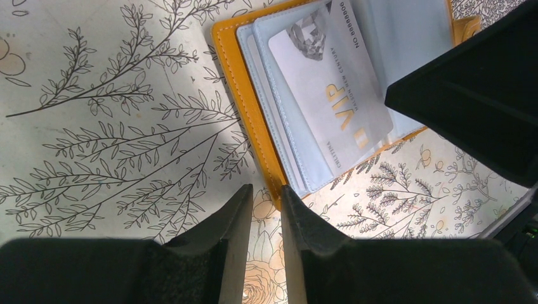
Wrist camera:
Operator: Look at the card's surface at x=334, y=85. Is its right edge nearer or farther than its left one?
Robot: Farther.
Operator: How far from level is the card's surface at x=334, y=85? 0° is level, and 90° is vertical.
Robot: 3 deg.
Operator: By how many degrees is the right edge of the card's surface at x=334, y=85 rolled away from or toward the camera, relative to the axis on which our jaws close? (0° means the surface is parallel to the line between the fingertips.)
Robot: 26 deg away.
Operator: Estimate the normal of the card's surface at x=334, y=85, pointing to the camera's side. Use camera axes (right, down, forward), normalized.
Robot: x=0.43, y=0.16, z=-0.89
